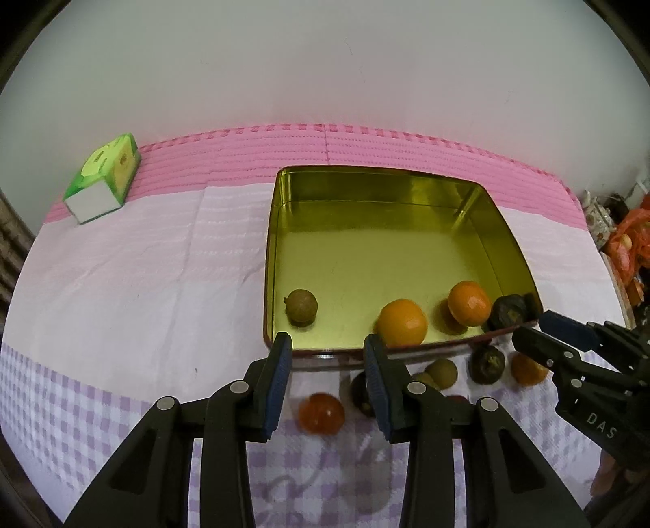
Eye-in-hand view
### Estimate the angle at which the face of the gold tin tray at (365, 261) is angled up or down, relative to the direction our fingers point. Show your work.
Normal (right, down, forward): x=0.06, y=-0.53, z=-0.85
Fingers: x=-0.01, y=-0.22, z=0.97
Result: 45° up.

